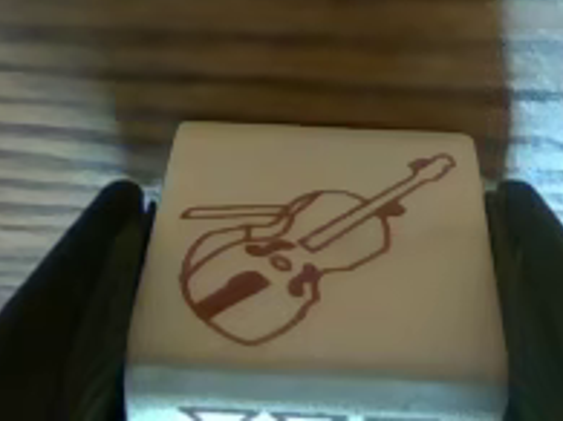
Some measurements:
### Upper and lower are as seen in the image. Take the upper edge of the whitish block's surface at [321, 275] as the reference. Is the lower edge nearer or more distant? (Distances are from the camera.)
nearer

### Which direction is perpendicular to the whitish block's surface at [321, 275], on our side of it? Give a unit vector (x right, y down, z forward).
x=-0.01, y=-0.65, z=-0.76

